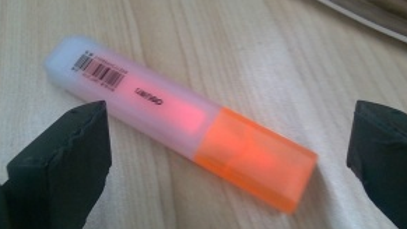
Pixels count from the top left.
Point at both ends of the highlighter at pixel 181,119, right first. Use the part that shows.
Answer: 306,187 and 53,49
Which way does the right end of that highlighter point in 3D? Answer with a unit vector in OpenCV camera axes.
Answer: x=0.86, y=0.46, z=-0.22
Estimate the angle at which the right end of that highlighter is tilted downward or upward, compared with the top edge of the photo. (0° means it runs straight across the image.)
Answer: downward by 29°
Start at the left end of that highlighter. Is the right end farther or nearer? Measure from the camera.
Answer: nearer
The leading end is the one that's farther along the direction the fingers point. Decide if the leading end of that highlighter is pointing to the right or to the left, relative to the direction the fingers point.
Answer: to the left
